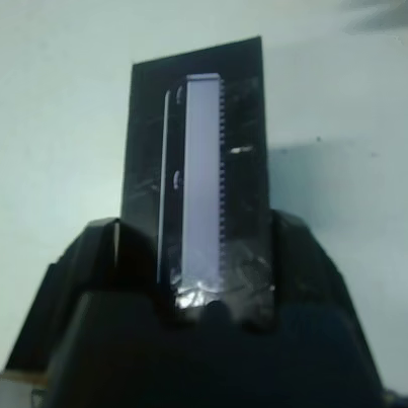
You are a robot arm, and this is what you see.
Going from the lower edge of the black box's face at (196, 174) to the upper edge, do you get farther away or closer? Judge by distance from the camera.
farther away

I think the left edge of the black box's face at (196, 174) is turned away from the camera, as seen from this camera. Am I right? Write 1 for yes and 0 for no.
1

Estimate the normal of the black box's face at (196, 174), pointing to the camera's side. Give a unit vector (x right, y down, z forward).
x=-0.21, y=-0.37, z=-0.90

